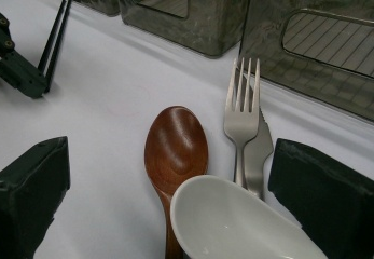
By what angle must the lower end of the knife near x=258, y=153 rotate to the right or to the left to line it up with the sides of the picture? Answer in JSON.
{"turn": "right", "degrees": 12}

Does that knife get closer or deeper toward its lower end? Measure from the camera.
Closer

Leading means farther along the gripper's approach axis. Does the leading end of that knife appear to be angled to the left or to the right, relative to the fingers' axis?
Right

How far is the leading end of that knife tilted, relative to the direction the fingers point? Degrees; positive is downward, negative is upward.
-35

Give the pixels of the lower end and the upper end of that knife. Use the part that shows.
x=249, y=195 and x=267, y=110

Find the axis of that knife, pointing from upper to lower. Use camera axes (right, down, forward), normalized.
[-0.33, 0.70, -0.63]

